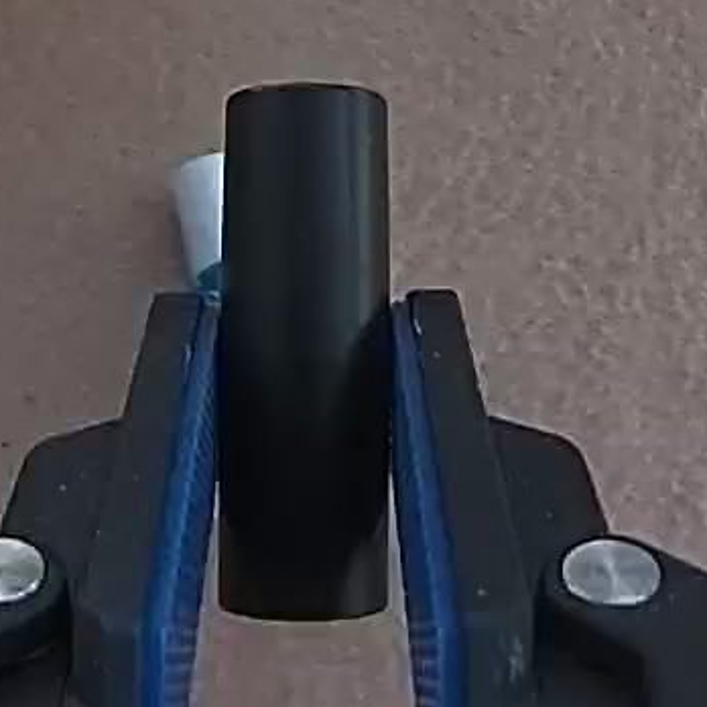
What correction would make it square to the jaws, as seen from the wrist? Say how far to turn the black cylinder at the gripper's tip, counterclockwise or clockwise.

Turn it 2 degrees counterclockwise

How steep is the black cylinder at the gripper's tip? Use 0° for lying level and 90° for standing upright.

13 degrees

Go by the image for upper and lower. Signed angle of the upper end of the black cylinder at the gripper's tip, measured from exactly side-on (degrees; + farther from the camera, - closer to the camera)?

-3

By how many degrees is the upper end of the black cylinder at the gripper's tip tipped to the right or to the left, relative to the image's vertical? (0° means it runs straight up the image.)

1 degree to the right

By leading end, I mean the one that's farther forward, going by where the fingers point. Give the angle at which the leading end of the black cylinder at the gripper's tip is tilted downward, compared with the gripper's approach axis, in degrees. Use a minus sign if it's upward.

-62

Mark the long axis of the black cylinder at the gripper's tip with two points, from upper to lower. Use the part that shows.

column 309, row 86 and column 295, row 620

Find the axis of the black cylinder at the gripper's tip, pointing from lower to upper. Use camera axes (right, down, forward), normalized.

x=0.02, y=-1.00, z=-0.05

